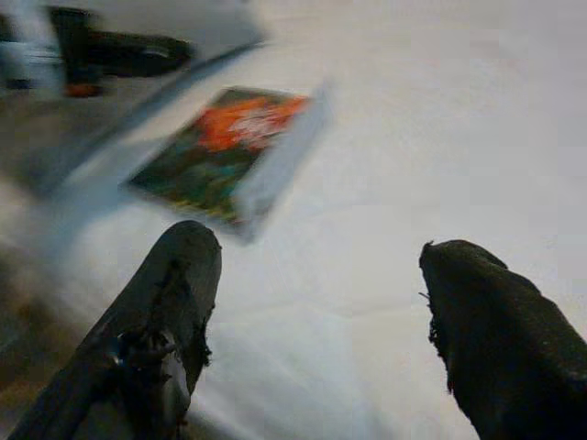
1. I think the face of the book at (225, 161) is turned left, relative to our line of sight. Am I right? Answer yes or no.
yes
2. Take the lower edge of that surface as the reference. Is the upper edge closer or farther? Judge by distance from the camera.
farther
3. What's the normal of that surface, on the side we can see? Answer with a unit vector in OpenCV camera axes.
x=-0.13, y=-0.62, z=-0.77
